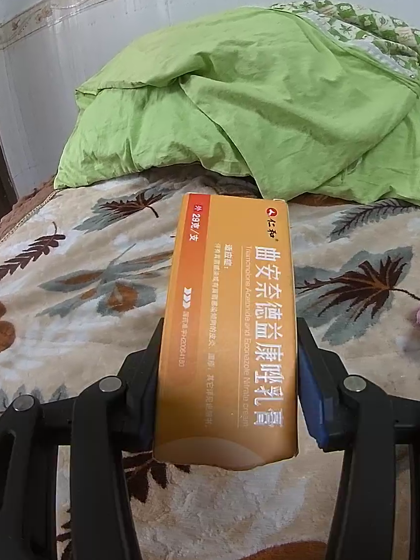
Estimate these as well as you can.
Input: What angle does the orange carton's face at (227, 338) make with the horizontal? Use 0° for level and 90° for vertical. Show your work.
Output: Normal (right, down, forward): x=0.09, y=-0.43, z=-0.90
Up: x=-0.11, y=-0.76, z=-0.64
Result: 27°.
